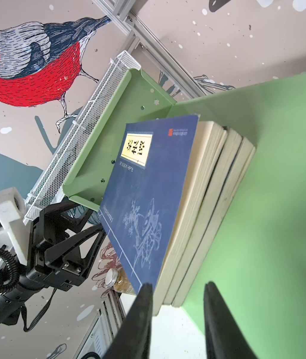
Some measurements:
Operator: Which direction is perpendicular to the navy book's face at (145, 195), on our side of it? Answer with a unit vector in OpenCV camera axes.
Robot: [-0.86, -0.24, -0.44]
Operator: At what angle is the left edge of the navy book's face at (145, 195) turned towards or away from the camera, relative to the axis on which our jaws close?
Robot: Away from the camera by 54 degrees
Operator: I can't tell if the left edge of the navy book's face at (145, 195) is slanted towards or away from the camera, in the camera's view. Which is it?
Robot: Away from the camera
